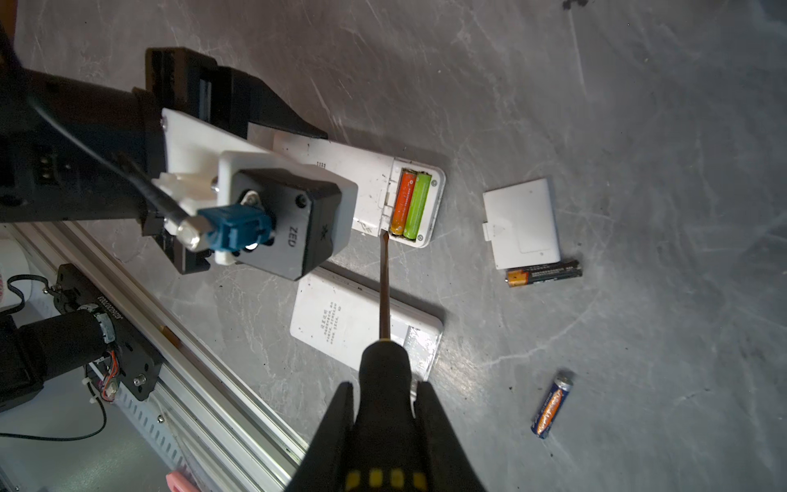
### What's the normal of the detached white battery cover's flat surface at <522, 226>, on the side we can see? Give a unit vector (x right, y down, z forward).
(-0.38, 0.16, -0.91)

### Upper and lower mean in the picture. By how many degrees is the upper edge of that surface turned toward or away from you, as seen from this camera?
6° toward

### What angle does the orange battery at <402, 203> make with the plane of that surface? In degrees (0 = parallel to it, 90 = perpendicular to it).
2°

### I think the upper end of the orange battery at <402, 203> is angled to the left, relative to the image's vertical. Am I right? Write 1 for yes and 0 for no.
0

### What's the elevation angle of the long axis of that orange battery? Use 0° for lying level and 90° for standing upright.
0°

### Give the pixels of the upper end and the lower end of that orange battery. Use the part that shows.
<410, 171> and <395, 234>

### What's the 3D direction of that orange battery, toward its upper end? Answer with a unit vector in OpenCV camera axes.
(0.24, -0.94, -0.23)

